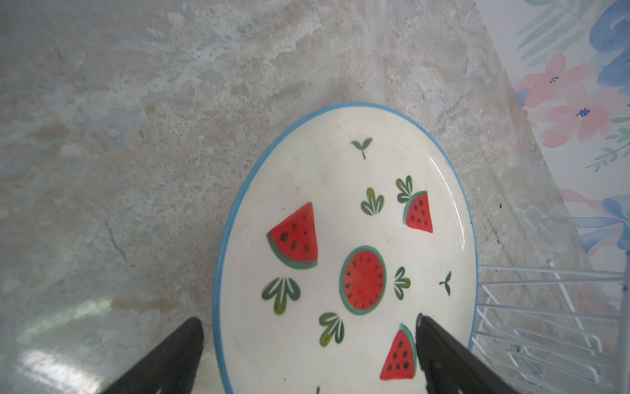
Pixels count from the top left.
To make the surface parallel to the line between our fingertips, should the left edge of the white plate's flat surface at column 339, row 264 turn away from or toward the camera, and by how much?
Turn it away from the camera by 28 degrees
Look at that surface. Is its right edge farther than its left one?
Yes
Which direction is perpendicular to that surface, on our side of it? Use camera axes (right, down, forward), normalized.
x=0.49, y=-0.08, z=-0.87
